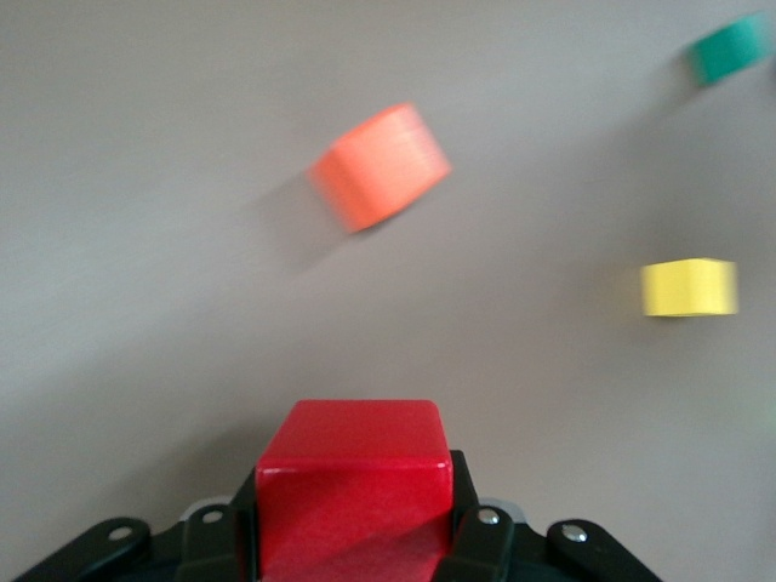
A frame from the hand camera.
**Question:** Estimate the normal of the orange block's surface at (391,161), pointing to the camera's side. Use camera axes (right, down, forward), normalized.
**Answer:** x=0.45, y=0.04, z=-0.89

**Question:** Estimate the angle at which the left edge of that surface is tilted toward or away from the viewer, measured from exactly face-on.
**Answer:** Toward the viewer by 28 degrees

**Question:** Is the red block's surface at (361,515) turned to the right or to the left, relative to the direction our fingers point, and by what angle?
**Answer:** To the right by 1 degree

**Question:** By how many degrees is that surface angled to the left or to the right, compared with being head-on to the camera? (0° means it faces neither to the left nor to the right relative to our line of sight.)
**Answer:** To the left by 3 degrees

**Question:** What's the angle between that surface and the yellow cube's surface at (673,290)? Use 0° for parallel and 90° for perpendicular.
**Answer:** 63 degrees

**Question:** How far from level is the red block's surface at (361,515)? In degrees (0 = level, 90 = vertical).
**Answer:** 29 degrees

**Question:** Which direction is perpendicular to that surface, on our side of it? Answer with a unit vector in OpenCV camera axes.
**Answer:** x=0.01, y=0.03, z=-1.00

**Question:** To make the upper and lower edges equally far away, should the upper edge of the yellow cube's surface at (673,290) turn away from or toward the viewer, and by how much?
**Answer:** Turn it toward the viewer by 5 degrees

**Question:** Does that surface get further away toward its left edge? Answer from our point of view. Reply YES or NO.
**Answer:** YES

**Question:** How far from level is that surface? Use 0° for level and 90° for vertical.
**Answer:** 90 degrees

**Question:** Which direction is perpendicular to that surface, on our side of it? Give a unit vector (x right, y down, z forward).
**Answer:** x=-0.88, y=-0.08, z=-0.47

